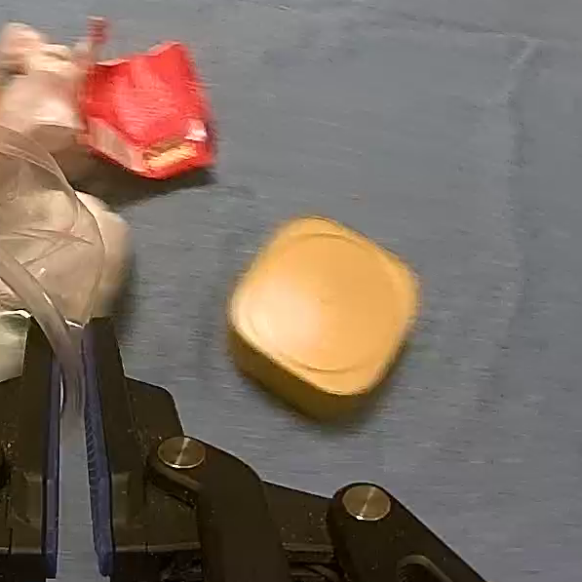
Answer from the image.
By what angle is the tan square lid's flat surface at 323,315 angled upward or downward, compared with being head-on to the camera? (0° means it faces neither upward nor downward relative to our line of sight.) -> 23 deg up
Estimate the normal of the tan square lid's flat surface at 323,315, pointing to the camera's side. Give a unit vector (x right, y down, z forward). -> (0.17, -0.41, -0.89)
